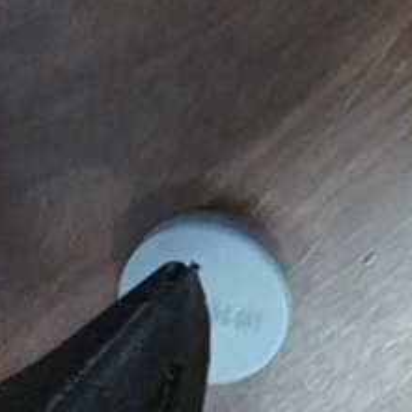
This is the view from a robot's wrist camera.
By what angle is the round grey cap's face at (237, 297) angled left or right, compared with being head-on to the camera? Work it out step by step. Normal (right, down, forward): (-0.11, 0.07, -0.99)
Result: Left by 4°.
